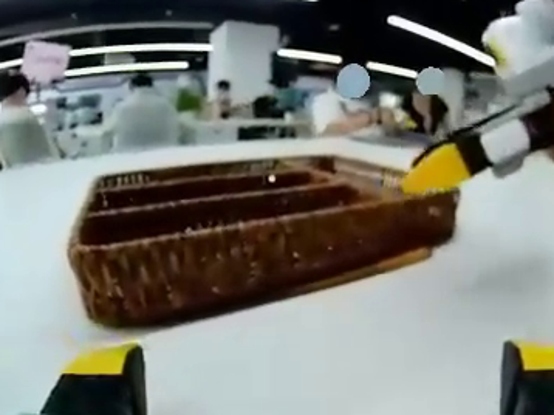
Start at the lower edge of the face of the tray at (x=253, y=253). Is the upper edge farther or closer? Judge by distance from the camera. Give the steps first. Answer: Normal (right, down, forward): x=0.44, y=0.18, z=-0.88
Result: Closer.
